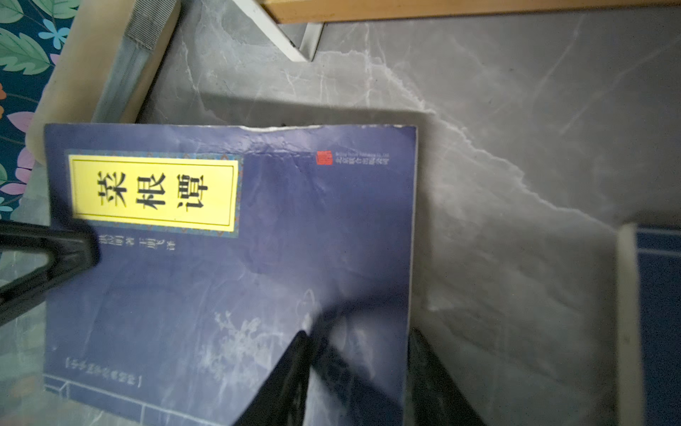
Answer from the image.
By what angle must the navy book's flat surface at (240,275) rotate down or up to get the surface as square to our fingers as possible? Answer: turn it down by 33 deg
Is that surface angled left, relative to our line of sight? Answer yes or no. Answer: yes
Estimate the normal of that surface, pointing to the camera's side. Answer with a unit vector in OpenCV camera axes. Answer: [-0.25, -0.08, -0.96]
